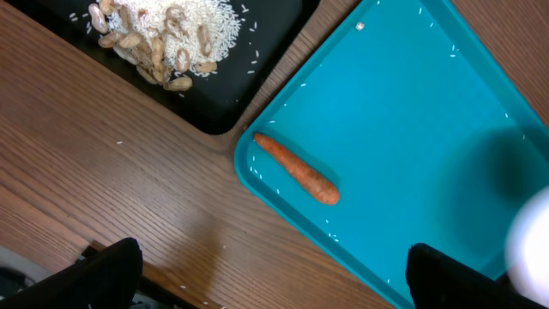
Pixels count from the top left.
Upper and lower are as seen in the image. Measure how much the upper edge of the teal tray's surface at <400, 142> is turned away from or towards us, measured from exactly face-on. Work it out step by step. Normal (right, down, forward): x=0.09, y=0.25, z=-0.96
Result: Towards by 14°
